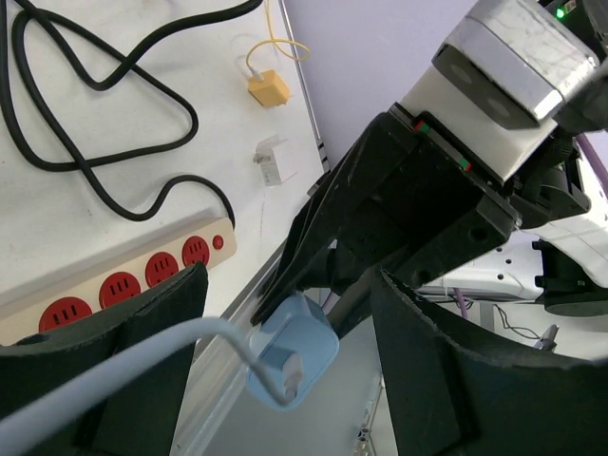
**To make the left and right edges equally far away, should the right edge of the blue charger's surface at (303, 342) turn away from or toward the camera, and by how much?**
turn it 8 degrees toward the camera

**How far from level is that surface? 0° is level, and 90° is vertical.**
55 degrees

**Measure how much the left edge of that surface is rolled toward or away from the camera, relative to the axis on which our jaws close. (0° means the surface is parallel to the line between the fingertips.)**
8 degrees toward the camera

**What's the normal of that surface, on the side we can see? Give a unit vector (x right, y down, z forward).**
x=0.13, y=0.00, z=-0.99

